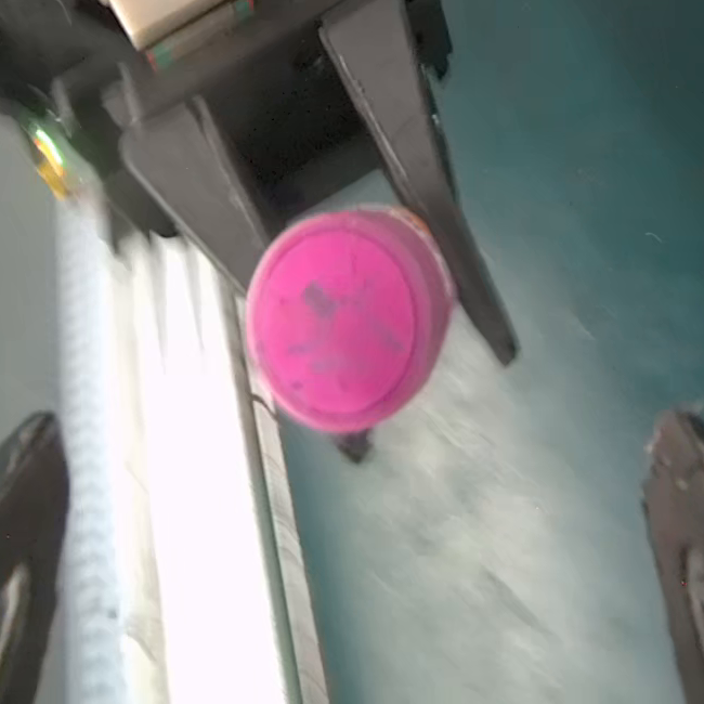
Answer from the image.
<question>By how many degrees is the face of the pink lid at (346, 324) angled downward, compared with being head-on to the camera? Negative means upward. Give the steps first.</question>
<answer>Normal (right, down, forward): x=-0.17, y=0.21, z=-0.96
Result: 11</answer>
